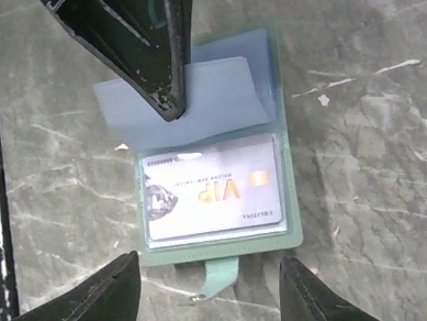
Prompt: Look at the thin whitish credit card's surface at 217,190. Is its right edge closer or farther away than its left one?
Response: Closer

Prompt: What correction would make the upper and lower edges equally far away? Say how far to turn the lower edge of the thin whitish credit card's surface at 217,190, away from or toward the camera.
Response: Turn it away from the camera by 4°

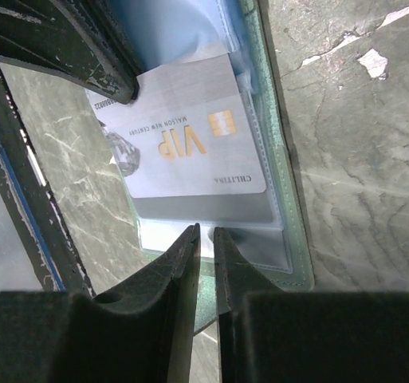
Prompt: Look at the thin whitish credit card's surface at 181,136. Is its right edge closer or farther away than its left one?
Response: Closer

